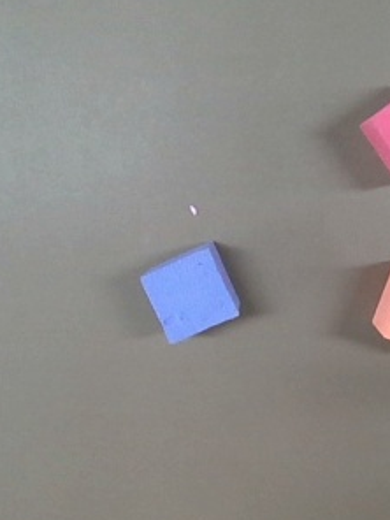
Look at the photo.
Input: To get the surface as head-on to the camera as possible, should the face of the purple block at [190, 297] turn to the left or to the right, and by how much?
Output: Turn it 5° right
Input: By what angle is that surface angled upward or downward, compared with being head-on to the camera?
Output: 9° down
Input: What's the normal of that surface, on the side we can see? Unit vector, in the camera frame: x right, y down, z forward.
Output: [-0.08, 0.10, -0.99]
